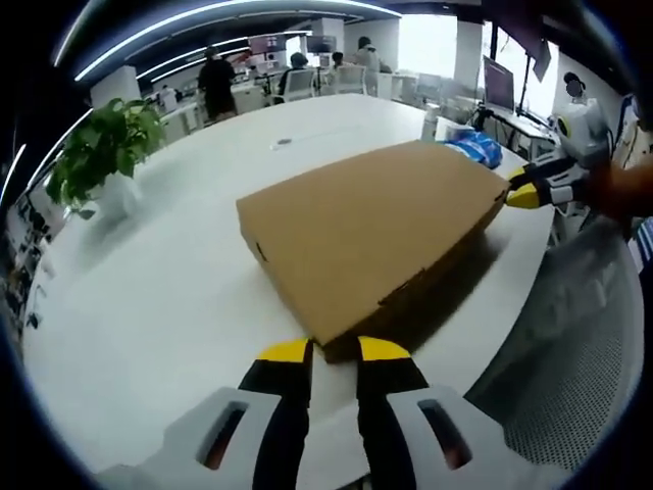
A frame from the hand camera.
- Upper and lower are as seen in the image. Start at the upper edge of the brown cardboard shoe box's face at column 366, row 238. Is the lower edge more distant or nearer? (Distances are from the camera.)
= nearer
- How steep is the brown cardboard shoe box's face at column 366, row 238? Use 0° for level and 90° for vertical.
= 2°
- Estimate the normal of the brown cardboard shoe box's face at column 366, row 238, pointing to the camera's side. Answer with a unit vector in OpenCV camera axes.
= x=-0.04, y=-0.64, z=-0.77
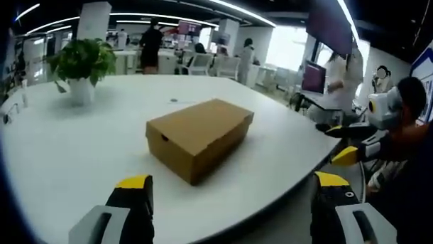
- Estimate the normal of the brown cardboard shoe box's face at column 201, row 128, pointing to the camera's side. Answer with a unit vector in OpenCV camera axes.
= x=0.16, y=-0.87, z=-0.46
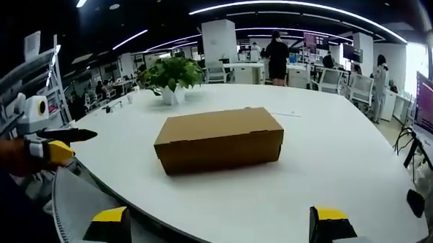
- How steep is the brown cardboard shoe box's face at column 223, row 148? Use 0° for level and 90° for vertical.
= 89°
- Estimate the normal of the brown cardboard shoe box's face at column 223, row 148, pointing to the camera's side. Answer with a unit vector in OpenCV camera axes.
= x=0.05, y=0.42, z=-0.91
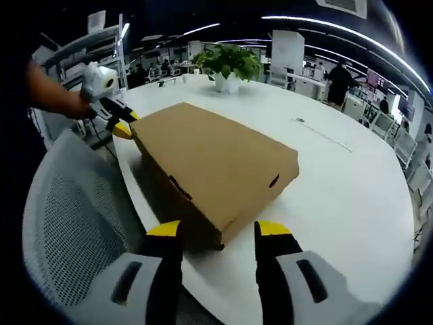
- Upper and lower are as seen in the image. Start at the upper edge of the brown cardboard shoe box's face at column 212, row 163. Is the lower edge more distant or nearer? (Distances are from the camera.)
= nearer
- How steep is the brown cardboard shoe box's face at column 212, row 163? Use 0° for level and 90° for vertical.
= 4°
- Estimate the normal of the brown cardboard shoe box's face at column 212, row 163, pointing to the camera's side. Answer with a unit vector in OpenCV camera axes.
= x=-0.09, y=-0.73, z=-0.67
